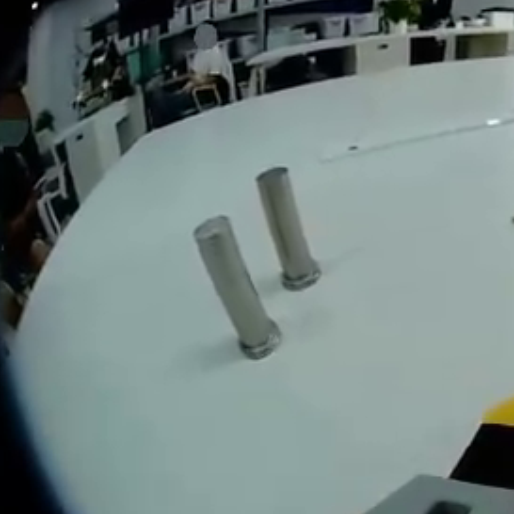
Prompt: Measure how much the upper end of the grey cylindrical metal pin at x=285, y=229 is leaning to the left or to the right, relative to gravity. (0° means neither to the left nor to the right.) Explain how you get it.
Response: Ends: upper x=271, y=168; lower x=305, y=288
Axis, lower to upper (right, down, forward): (-0.33, -0.84, -0.43)
Up: (-0.34, -0.82, -0.46)
Result: 1 degree right

